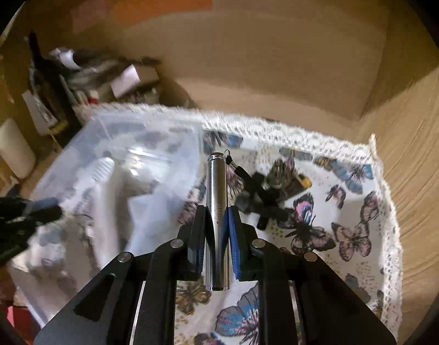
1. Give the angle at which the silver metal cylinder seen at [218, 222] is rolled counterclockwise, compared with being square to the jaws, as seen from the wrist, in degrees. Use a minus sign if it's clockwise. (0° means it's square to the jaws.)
0
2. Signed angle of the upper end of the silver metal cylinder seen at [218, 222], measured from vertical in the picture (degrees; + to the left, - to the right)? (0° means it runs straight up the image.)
0
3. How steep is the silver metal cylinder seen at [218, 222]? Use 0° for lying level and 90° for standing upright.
9 degrees
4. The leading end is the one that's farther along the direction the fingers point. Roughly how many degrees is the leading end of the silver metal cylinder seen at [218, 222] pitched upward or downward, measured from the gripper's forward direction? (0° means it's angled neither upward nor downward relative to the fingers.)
46 degrees up
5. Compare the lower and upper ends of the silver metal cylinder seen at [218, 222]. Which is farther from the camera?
upper
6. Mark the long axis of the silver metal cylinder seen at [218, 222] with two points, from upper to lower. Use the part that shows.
[217, 152] and [218, 290]
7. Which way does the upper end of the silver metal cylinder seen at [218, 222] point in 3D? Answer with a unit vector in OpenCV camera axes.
(-0.01, -0.88, 0.47)
